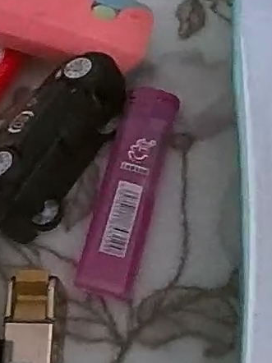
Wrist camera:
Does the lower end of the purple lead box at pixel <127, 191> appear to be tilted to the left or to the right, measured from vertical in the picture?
To the left

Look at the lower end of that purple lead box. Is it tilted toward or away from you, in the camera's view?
Toward me

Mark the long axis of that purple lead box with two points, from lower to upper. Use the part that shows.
<100, 294> and <153, 87>

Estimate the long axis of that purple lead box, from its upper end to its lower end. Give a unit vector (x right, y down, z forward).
[-0.23, 0.89, -0.41]

